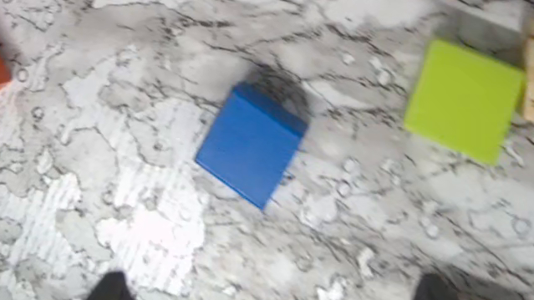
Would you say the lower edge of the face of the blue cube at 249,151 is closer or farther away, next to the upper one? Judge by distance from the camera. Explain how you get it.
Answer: Normal (right, down, forward): (-0.22, 0.27, -0.94)
Result: farther away
